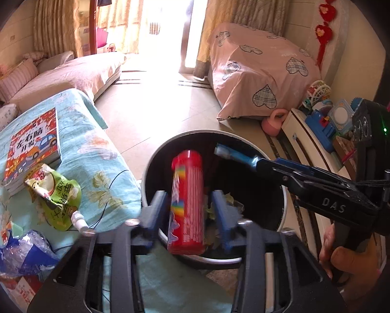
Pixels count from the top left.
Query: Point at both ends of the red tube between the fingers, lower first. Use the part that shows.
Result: [189, 254] and [188, 149]
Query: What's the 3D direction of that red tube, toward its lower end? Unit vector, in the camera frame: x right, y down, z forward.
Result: x=0.04, y=0.72, z=-0.69
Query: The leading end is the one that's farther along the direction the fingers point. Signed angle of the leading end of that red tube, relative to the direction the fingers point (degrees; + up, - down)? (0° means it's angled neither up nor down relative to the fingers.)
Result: 31
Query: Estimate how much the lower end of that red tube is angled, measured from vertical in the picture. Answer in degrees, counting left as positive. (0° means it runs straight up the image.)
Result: 0
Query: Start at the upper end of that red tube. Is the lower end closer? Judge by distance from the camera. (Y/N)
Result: Y
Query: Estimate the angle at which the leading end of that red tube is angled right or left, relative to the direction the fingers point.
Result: 0°.
